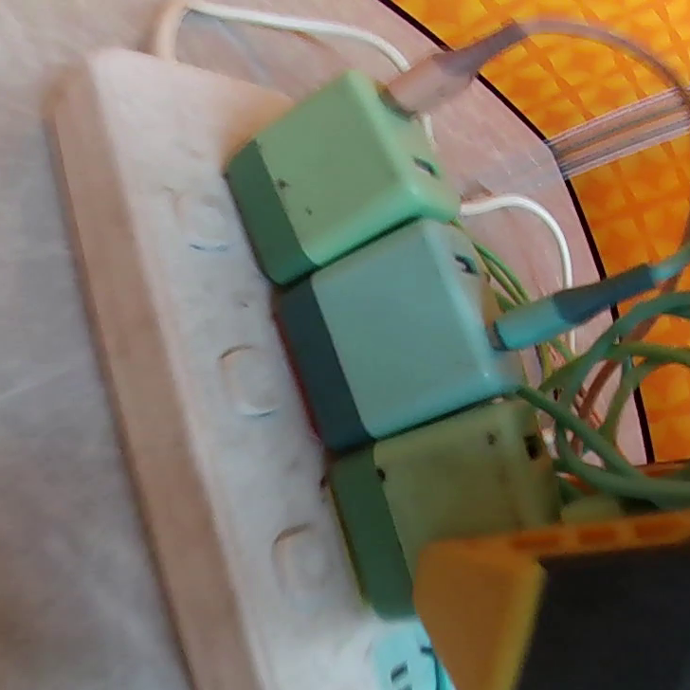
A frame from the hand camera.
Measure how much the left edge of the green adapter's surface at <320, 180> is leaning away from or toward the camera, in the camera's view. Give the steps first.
Normal (right, down, forward): [-0.50, -0.02, -0.86]
Result: 33° away from the camera.
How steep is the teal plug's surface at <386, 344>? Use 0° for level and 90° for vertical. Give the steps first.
Normal (right, down, forward): [-0.49, 0.00, -0.87]
Up: [0.74, -0.34, -0.59]
Result: 81°.
